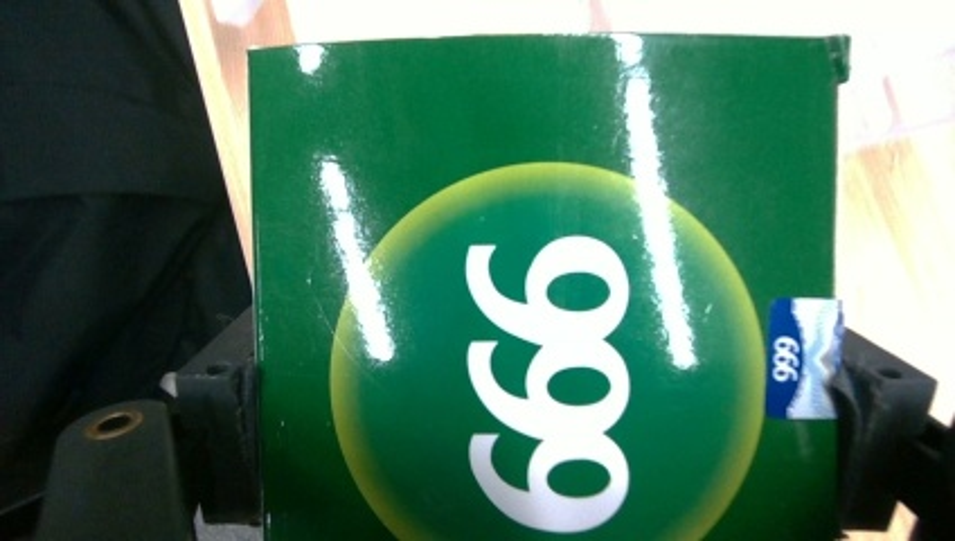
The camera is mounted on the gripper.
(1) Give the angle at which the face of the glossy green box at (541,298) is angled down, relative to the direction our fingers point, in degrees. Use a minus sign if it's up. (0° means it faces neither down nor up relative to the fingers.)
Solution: -15
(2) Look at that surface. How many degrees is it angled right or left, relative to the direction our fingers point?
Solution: Left by 2°
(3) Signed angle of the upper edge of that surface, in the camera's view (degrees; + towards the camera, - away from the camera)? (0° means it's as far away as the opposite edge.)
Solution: 7
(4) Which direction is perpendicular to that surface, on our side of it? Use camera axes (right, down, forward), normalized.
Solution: [-0.02, 0.06, -1.00]
